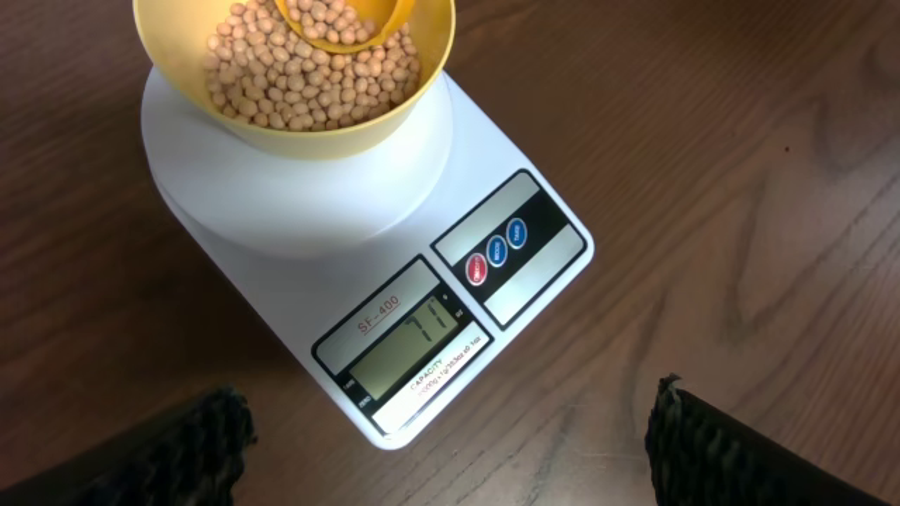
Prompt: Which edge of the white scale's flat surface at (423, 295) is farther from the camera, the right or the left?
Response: Right.

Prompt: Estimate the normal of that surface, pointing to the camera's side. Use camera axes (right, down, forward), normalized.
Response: (0.23, -0.18, -0.96)

